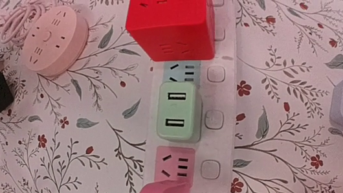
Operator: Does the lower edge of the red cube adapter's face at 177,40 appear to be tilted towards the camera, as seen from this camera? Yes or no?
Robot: no
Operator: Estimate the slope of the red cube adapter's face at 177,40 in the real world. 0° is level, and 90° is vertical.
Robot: 90 degrees
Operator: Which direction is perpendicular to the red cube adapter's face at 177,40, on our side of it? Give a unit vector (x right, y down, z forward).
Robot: (-0.03, 0.96, -0.27)
